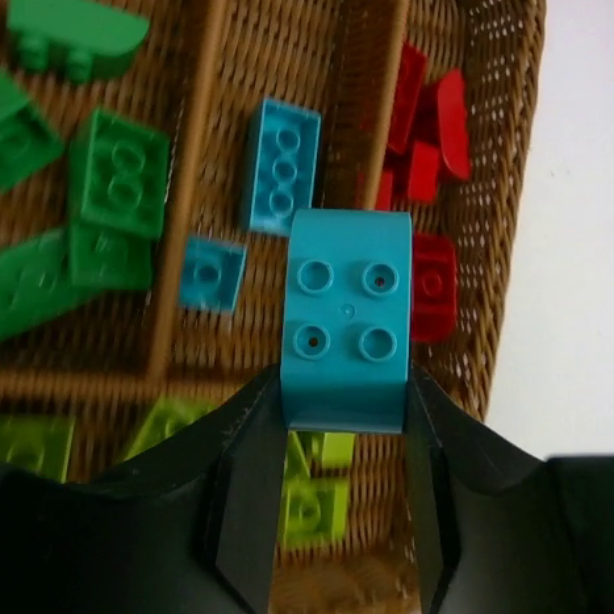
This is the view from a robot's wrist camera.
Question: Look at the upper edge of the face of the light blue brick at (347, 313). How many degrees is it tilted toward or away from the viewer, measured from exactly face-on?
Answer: away from the viewer by 7 degrees

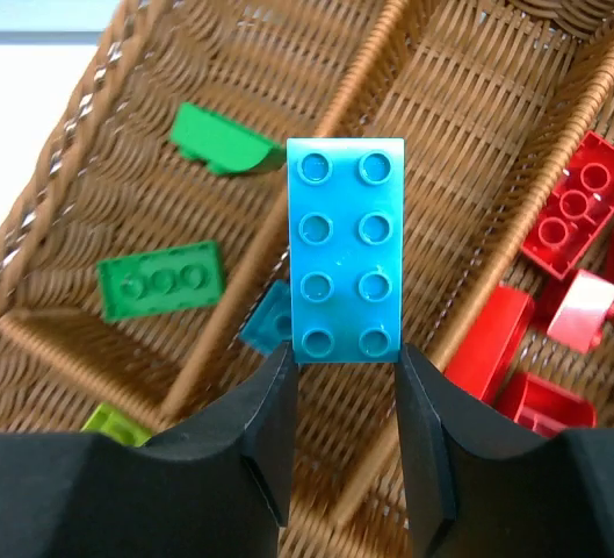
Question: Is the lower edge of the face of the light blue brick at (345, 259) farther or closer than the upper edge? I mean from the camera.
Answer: farther

